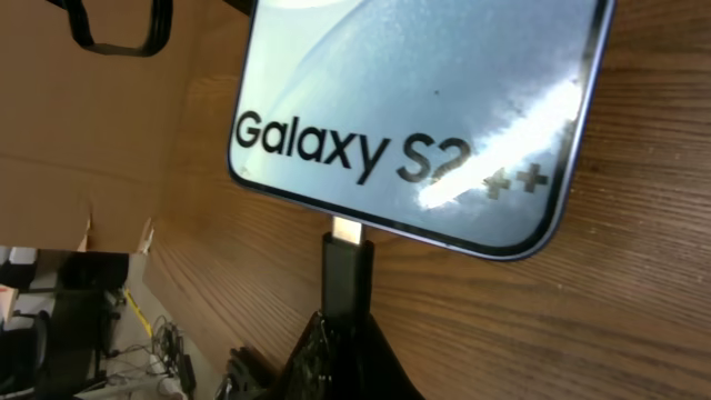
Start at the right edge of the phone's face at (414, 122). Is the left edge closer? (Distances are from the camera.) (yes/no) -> No.
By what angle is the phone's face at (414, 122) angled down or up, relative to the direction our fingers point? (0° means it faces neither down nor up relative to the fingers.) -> Up by 25°.
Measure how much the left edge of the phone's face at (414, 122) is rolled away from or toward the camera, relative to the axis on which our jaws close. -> Away by 24°.
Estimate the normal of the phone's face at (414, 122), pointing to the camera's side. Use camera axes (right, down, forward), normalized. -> [-0.41, -0.01, -0.91]
